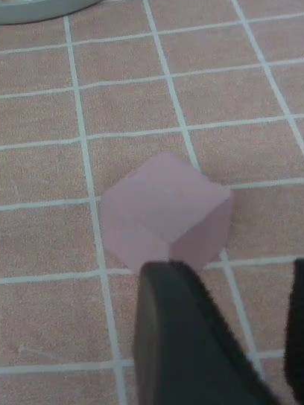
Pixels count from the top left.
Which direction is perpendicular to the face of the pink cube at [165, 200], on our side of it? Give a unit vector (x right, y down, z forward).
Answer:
x=0.03, y=-0.64, z=-0.77
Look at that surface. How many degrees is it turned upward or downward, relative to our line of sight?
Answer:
40° up.
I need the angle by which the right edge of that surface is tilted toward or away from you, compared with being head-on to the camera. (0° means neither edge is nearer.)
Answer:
3° away.
